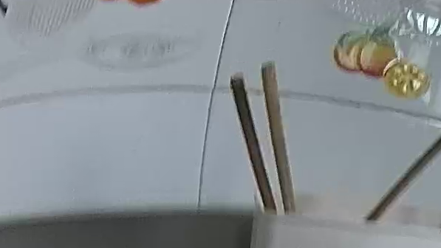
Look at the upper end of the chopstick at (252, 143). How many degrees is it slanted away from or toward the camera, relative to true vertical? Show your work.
Ends: upper (235, 73); lower (271, 213)
Axis, lower to upper (right, down, forward): x=-0.29, y=-0.88, z=-0.38
Up: x=0.09, y=-0.99, z=-0.05
Result: Toward the camera by 23 deg
